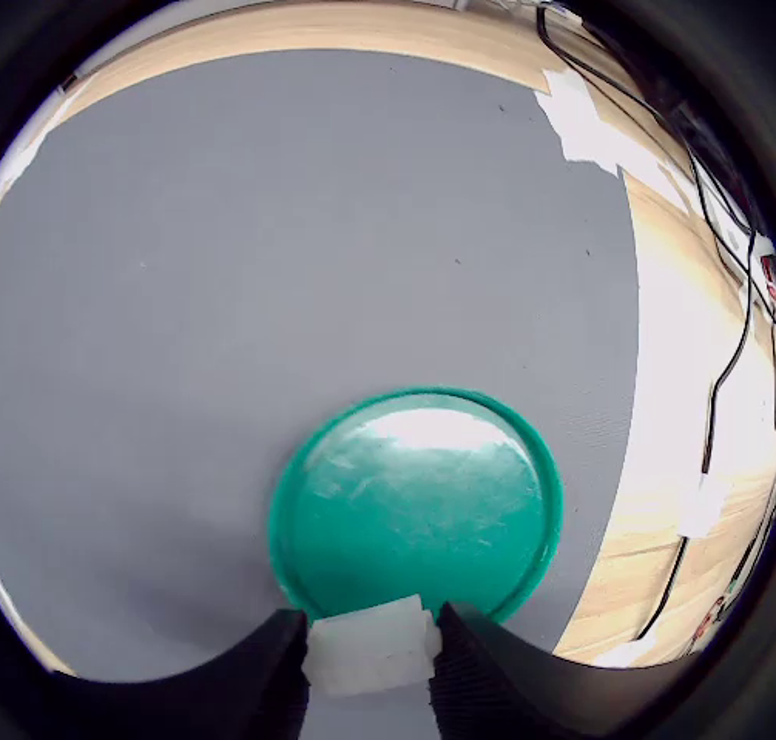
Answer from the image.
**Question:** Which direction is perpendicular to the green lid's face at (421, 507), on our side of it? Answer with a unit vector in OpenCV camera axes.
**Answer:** [0.07, -0.07, -1.00]

